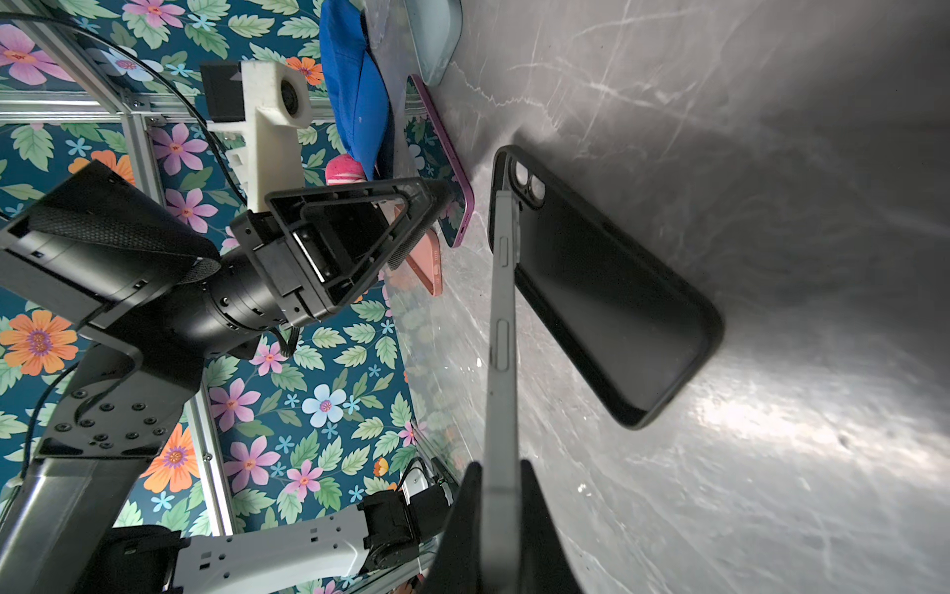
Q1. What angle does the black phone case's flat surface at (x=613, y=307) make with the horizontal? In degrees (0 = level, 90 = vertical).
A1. 2 degrees

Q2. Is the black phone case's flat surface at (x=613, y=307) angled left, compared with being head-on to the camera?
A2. yes

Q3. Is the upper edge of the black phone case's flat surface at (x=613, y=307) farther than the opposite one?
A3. no

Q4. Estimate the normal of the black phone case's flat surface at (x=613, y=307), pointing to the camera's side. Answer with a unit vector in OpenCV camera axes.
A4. (-0.89, 0.25, -0.39)

